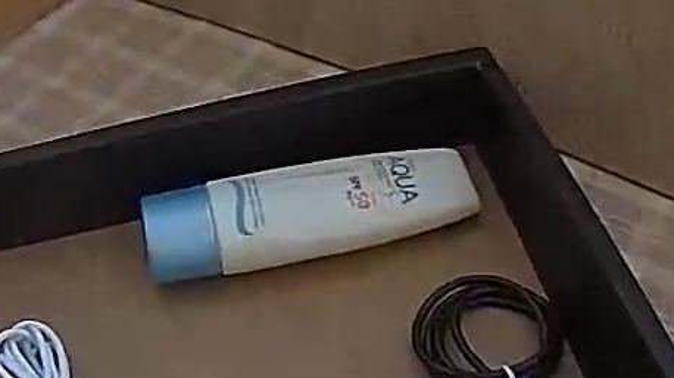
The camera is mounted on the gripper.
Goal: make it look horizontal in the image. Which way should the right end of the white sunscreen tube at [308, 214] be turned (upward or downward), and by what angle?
Turn it 12 degrees down.

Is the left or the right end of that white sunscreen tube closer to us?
Left.

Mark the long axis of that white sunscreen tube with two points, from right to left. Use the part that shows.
[475, 179] and [140, 249]

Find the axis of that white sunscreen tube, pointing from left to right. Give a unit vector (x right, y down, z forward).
[0.96, -0.20, 0.19]

